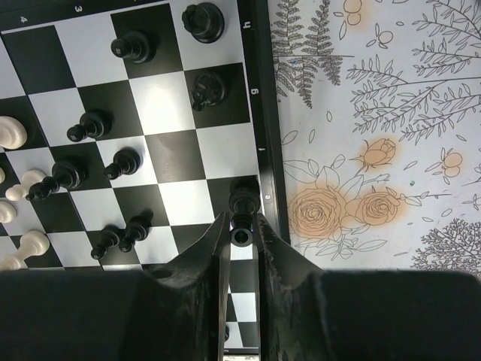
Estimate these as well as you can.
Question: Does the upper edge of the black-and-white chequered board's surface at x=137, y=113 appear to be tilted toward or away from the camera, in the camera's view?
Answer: Toward the camera

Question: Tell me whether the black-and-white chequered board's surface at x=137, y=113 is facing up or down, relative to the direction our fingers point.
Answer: Up

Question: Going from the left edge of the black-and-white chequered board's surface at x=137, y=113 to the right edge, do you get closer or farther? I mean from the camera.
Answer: Closer

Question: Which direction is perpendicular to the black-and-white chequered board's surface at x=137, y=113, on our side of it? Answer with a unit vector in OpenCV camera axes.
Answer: (-0.11, 0.42, -0.90)

